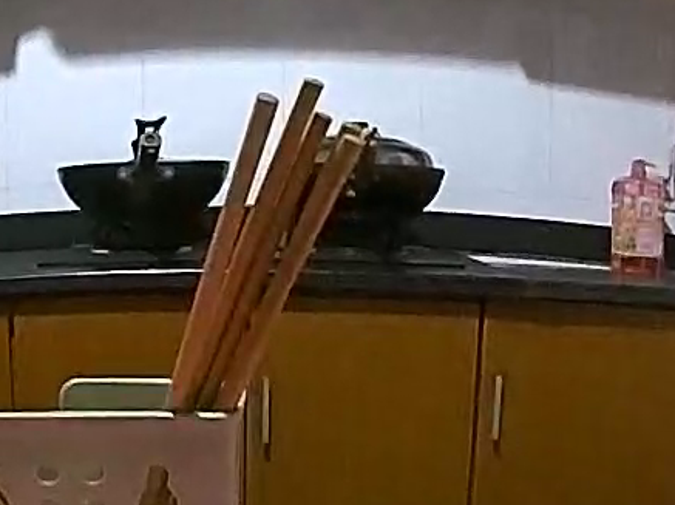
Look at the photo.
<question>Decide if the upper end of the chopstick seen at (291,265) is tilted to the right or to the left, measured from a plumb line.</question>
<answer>To the right</answer>
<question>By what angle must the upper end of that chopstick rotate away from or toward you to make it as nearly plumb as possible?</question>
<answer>Turn it away from me by 20°</answer>
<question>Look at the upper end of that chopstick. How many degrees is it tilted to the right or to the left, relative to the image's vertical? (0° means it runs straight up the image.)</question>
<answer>To the right by 26°</answer>
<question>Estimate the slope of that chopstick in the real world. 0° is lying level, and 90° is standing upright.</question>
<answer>61°</answer>
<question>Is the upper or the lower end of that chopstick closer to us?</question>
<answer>The upper end</answer>
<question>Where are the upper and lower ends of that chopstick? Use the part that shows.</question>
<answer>(360,121) and (222,410)</answer>
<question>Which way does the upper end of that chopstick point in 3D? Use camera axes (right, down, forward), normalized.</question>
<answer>x=0.42, y=-0.85, z=-0.33</answer>
